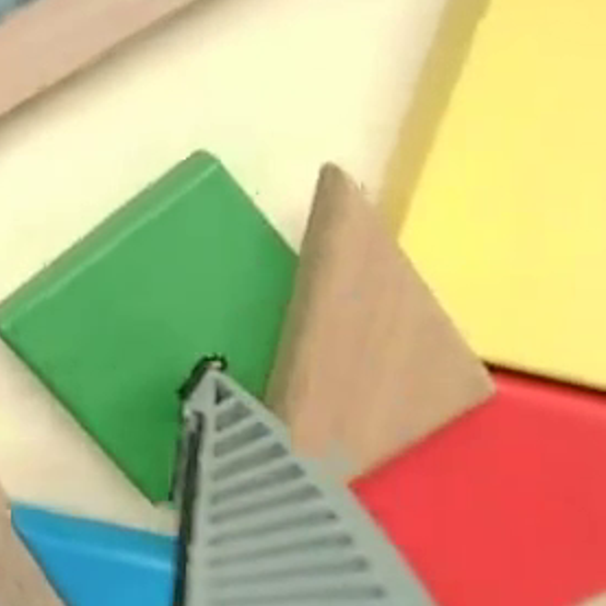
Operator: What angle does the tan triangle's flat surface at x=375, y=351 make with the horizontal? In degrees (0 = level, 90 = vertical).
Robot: 2 deg
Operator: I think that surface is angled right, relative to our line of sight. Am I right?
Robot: Yes
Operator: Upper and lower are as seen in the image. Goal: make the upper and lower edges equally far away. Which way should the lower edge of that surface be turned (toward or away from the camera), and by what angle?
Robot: Turn it toward the camera by 18 deg
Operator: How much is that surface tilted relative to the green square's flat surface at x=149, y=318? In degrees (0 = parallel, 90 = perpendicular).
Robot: 2 deg
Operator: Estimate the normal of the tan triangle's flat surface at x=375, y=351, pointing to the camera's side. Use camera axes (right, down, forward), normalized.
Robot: x=0.34, y=0.24, z=-0.91
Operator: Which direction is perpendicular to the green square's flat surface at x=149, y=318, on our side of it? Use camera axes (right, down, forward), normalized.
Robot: x=0.31, y=0.26, z=-0.91
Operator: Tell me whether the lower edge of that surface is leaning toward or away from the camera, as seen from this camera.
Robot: Away
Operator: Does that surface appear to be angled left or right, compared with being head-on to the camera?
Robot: Right
